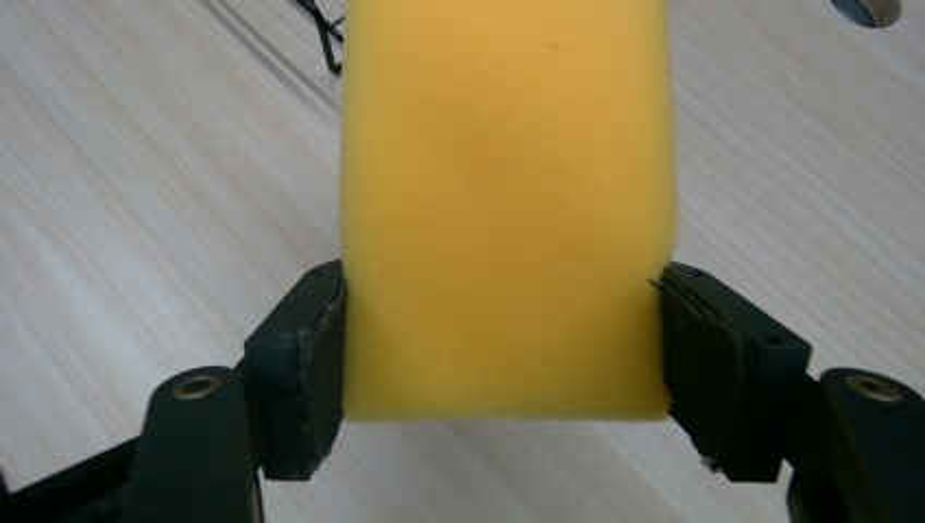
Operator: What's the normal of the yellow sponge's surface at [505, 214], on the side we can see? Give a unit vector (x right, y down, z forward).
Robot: [0.00, -0.06, -1.00]
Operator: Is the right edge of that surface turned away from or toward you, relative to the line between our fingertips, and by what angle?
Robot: toward by 1 degree
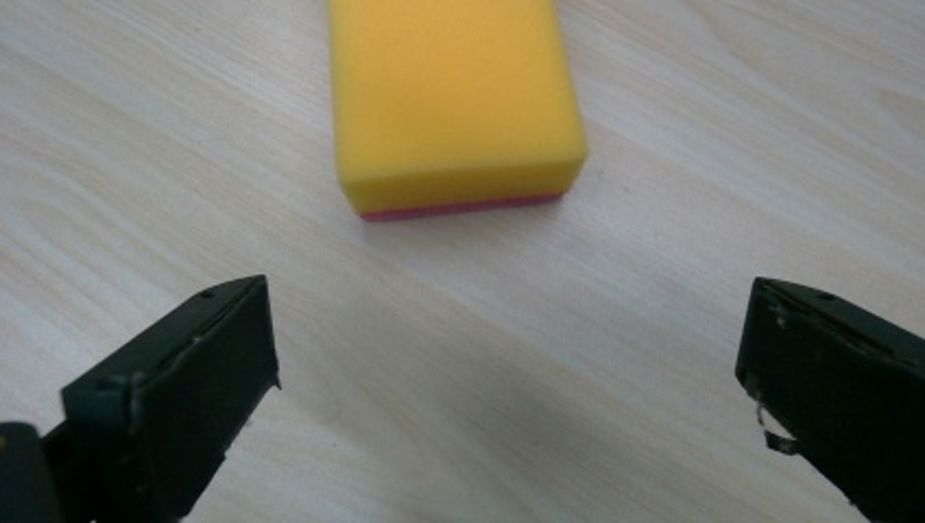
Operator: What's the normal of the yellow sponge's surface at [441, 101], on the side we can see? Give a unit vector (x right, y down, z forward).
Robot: [0.03, -0.24, -0.97]
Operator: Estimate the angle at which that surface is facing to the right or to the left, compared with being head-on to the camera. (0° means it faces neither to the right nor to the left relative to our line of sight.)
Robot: 0 degrees
